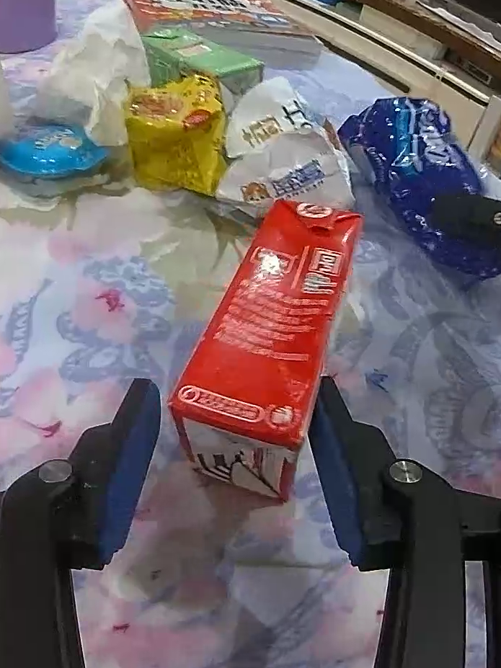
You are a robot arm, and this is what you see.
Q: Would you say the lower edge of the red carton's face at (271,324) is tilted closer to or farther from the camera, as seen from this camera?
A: Closer to the camera
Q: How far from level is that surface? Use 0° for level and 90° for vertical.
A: 13 degrees
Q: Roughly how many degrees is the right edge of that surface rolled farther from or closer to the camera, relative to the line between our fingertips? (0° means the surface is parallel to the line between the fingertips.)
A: 4 degrees closer to the camera
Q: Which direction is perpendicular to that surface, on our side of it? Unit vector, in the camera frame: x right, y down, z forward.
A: (-0.01, -0.59, -0.81)
